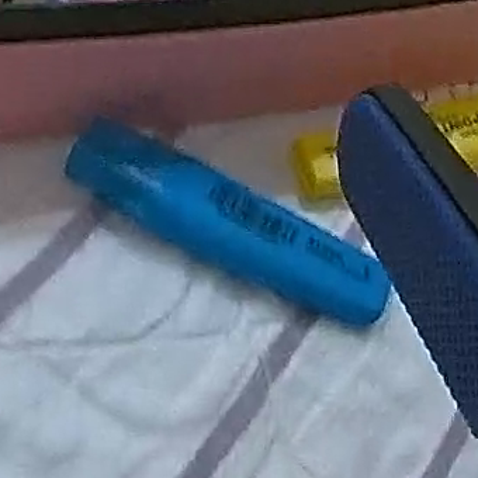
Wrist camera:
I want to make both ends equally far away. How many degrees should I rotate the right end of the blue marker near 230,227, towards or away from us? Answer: Turn it towards us by 6°.
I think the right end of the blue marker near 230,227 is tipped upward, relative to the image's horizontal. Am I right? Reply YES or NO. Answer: NO
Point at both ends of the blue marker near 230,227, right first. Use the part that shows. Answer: 385,309 and 77,137
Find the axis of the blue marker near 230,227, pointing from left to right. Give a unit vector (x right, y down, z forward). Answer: (0.86, 0.50, 0.11)
